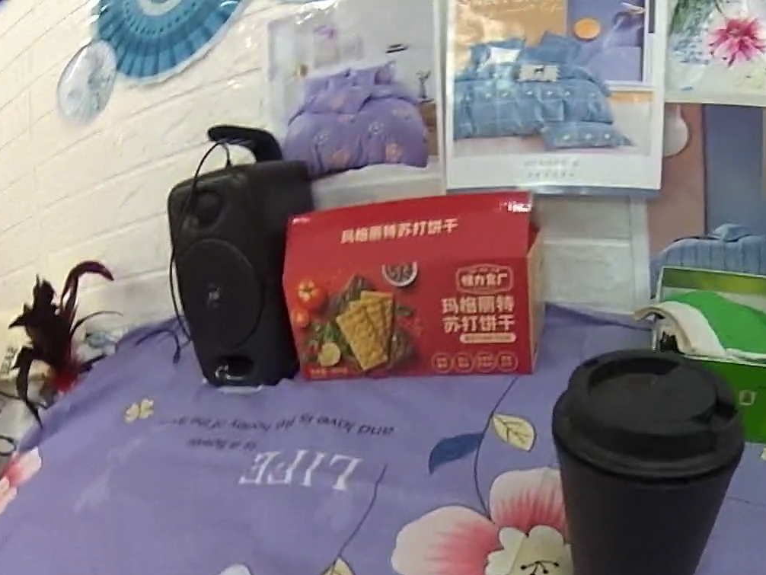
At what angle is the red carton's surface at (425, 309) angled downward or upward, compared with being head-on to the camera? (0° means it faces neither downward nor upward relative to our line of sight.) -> Down by 19°
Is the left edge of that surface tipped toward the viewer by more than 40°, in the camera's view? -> Nope
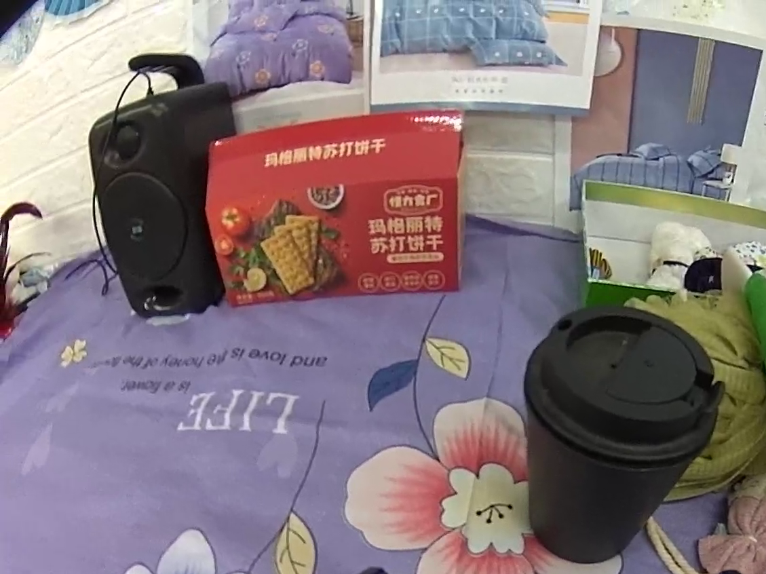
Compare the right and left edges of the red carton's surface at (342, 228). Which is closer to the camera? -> Right
